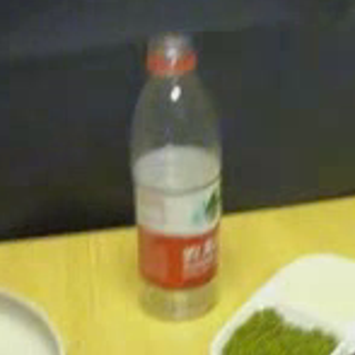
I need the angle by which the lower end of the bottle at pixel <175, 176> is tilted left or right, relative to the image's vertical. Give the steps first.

Ends: lower <179, 317>; upper <164, 34>
Result: right by 3 degrees

